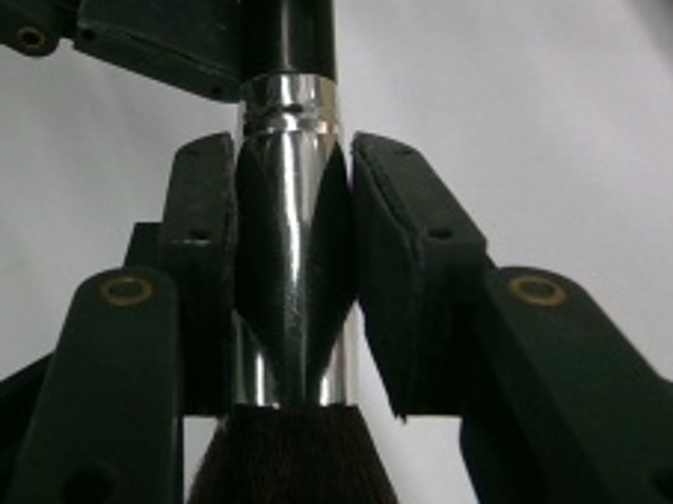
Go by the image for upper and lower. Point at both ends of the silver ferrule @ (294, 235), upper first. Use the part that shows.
(290, 75) and (299, 406)
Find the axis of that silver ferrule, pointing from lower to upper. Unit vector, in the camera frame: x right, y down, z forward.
[-0.03, -0.99, 0.14]
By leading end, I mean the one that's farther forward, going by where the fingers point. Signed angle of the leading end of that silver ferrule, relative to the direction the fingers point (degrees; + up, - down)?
54
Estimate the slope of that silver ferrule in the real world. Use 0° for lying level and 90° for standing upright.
10 degrees
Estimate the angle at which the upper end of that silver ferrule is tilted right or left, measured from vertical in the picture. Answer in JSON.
{"direction": "left", "degrees": 1}
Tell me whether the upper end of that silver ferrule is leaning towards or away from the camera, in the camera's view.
Away
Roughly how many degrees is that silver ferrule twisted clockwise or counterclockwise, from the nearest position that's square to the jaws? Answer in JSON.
{"direction": "none", "degrees": 0}
